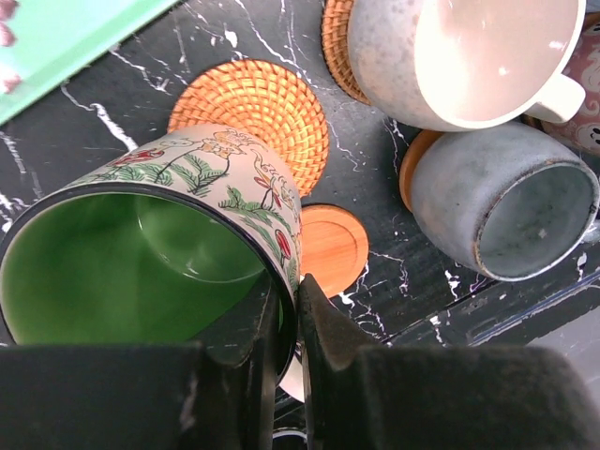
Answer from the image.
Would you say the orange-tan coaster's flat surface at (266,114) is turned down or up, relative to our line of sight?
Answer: Down.
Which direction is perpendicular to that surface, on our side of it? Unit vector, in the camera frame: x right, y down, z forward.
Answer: x=0.22, y=0.47, z=-0.86
